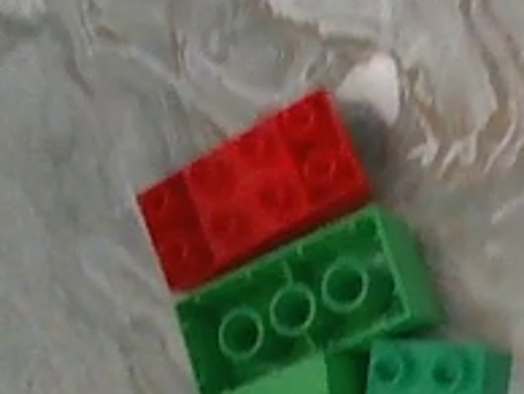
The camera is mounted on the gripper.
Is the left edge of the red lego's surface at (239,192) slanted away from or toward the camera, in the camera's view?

away from the camera

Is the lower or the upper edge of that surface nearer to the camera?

the lower edge

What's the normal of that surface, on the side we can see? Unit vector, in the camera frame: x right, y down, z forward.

x=-0.54, y=-0.20, z=-0.82

